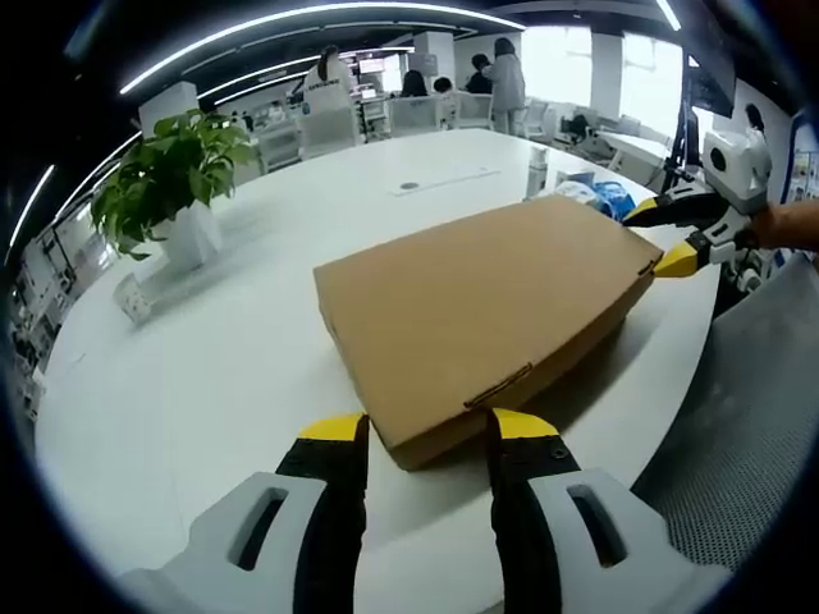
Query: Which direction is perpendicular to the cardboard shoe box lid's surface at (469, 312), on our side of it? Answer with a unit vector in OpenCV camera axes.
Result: (-0.08, -0.68, -0.73)
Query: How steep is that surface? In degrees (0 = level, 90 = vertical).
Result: 1°.
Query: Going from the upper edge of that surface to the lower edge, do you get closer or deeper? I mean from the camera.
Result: Closer.
